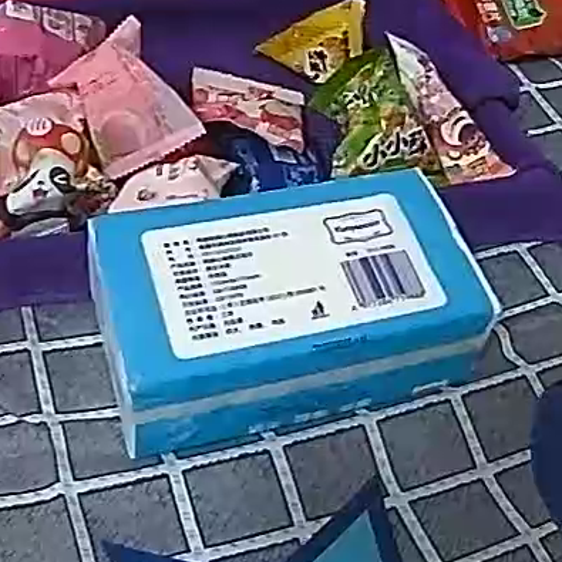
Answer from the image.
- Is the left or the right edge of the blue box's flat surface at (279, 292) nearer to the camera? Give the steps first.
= Normal (right, down, forward): [0.13, -0.60, -0.79]
Result: left
